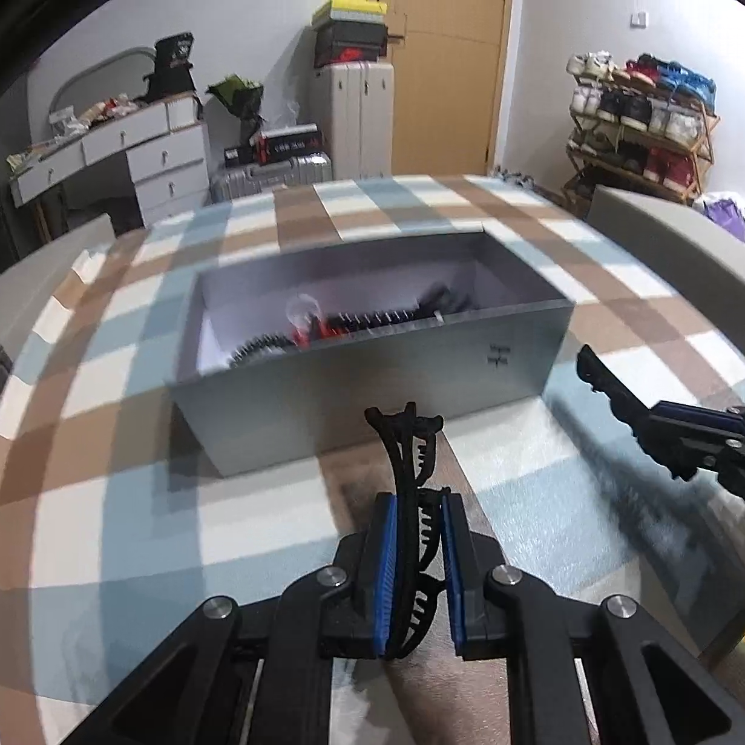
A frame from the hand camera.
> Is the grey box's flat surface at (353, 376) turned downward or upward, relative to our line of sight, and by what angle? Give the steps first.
Normal (right, down, forward): (0.26, 0.64, -0.72)
Result: down by 41°
